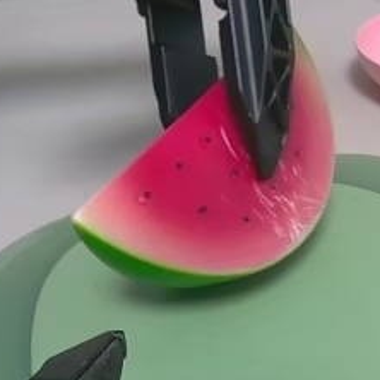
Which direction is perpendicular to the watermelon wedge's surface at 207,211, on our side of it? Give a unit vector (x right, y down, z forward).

[0.44, -0.26, -0.86]

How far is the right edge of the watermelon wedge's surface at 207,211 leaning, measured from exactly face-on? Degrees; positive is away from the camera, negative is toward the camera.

28

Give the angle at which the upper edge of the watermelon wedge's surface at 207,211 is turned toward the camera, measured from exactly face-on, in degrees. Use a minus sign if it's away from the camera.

-15

